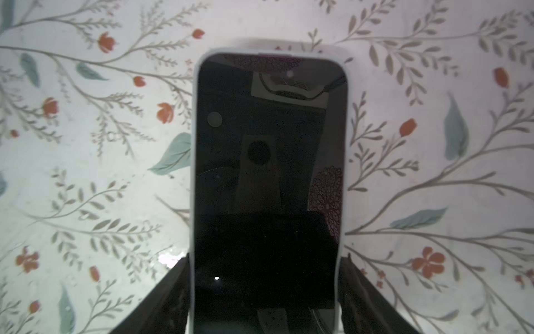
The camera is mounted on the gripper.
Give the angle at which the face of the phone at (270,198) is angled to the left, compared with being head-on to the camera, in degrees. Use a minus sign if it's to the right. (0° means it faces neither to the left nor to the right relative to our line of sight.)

-2

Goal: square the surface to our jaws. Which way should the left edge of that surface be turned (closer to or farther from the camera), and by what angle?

0 degrees

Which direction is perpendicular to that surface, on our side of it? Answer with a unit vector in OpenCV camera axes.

[0.01, 0.01, -1.00]

